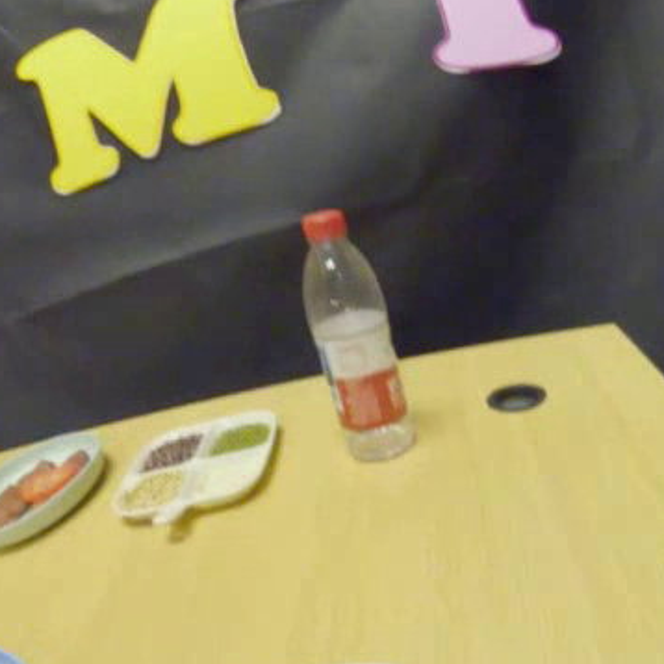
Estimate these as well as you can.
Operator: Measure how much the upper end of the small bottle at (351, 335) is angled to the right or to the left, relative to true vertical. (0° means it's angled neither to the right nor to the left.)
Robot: right by 3 deg
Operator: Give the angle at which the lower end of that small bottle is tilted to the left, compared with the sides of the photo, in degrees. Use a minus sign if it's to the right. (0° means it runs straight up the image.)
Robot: -13
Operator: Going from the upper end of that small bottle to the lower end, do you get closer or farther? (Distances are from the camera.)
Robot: farther
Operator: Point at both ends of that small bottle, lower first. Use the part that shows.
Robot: (382, 459) and (323, 211)
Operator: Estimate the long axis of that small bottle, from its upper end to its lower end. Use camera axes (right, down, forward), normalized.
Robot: (0.21, 0.95, 0.21)
